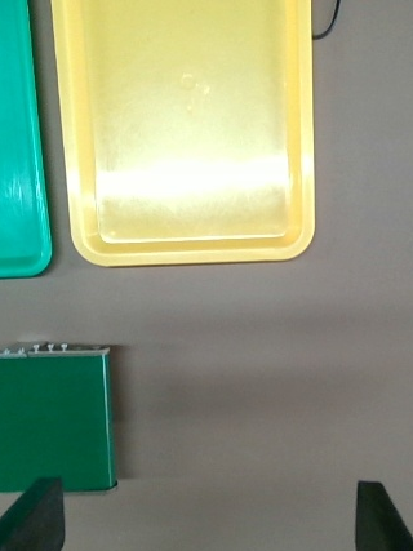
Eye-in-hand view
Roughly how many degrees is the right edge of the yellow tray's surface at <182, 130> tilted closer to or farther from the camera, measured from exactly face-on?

closer by 5 degrees

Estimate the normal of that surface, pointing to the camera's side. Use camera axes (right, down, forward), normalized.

(-0.04, 0.09, -1.00)

